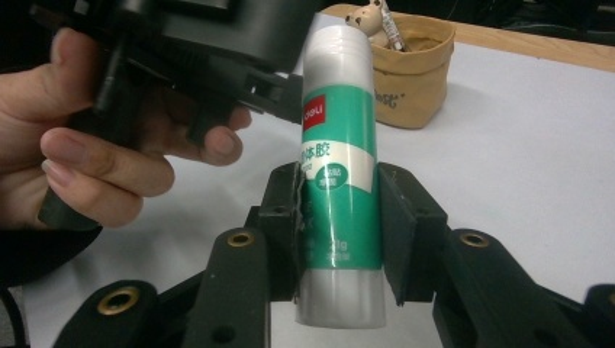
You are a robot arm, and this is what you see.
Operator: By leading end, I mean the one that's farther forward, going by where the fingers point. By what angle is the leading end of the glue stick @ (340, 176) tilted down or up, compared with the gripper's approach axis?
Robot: Up by 52°.
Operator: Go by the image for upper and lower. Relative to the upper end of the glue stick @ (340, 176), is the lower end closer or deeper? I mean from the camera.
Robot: Closer.
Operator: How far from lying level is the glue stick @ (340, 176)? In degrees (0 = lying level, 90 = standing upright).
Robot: 24°.
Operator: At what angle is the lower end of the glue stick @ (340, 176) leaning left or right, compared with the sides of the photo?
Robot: Right by 1°.
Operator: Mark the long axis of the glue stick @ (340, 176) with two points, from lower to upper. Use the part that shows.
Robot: (343, 328) and (338, 26)
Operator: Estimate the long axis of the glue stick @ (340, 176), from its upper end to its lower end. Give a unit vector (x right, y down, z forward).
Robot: (-0.02, 0.94, -0.34)
